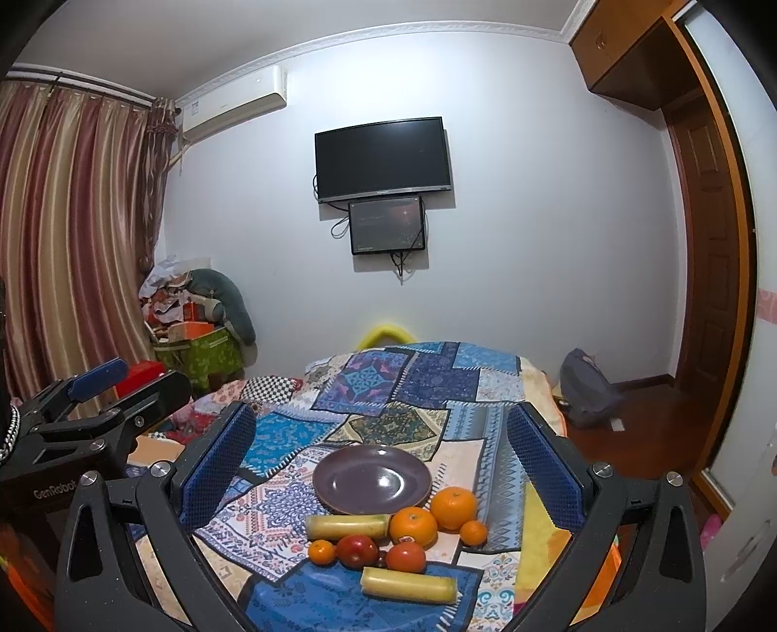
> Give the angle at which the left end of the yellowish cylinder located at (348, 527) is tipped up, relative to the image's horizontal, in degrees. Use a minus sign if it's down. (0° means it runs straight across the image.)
-1
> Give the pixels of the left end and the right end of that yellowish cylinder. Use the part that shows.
(304, 526) and (392, 524)
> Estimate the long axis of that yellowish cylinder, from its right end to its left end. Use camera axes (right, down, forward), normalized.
[-0.99, 0.05, -0.09]
